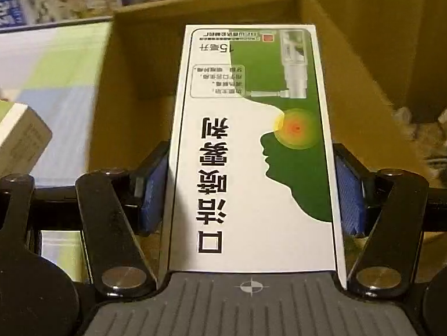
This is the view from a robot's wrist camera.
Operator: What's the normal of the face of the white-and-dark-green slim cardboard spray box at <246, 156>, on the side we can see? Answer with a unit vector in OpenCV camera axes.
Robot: (-0.06, -0.46, -0.89)
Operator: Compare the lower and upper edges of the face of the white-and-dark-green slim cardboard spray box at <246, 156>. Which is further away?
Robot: The upper edge
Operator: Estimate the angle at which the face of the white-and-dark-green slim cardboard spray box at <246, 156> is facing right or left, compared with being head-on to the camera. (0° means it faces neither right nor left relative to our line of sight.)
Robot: 1 degree left
